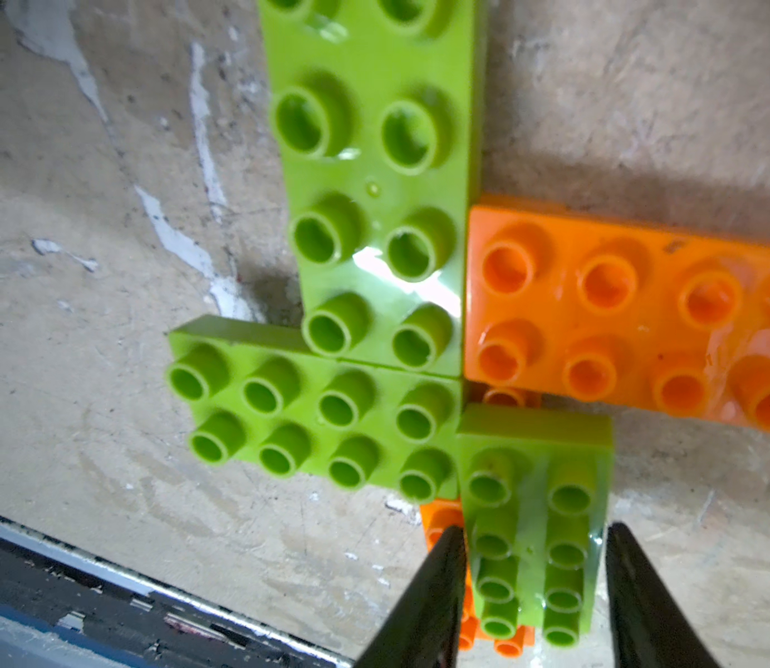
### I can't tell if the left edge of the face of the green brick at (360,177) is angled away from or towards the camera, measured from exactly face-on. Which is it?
away from the camera

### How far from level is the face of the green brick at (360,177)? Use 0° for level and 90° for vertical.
0°

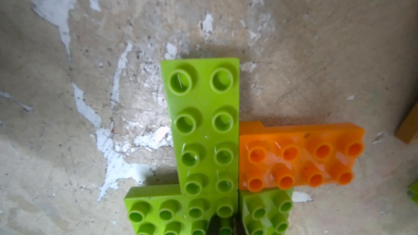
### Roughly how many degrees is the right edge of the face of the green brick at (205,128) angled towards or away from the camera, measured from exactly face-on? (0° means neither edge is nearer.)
1° towards the camera

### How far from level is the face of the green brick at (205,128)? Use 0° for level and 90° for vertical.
1°

